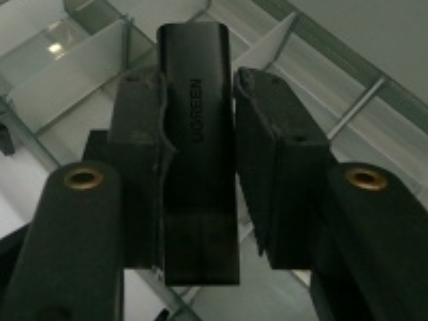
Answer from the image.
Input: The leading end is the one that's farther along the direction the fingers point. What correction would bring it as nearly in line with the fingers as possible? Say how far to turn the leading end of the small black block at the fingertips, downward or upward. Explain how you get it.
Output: Ends: upper <197, 23>; lower <202, 286>
Axis, lower to upper (right, down, forward): x=-0.02, y=-0.97, z=0.26
Fingers: x=-0.11, y=-0.45, z=0.88
Result: Turn it down by 48 deg.
